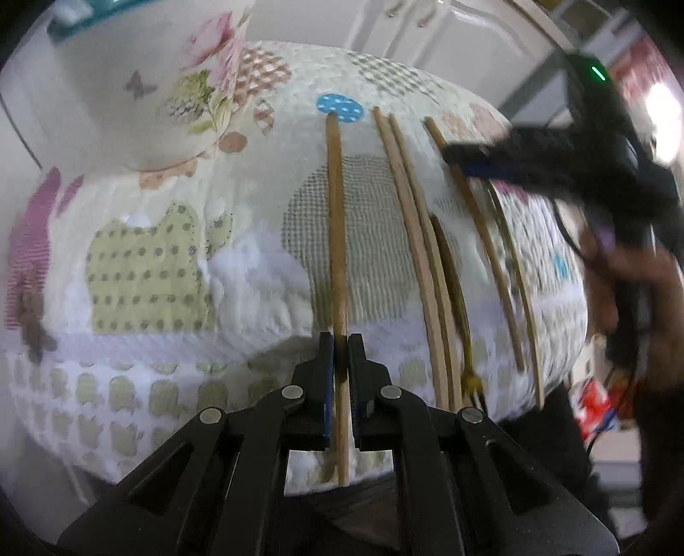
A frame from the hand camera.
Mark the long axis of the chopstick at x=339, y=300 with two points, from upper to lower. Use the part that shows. x=334, y=113 and x=344, y=486
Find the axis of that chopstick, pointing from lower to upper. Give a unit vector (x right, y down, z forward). (-0.03, -0.94, 0.34)
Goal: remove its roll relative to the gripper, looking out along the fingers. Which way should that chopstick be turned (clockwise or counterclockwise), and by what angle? Turn it clockwise by 2°
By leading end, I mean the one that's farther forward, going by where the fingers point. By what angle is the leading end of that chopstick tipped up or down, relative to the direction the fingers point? Up by 55°
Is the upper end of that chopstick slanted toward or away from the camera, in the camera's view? Away
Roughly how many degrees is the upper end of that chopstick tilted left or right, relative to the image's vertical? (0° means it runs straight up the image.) Left by 2°
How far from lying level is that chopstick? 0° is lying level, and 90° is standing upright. 2°
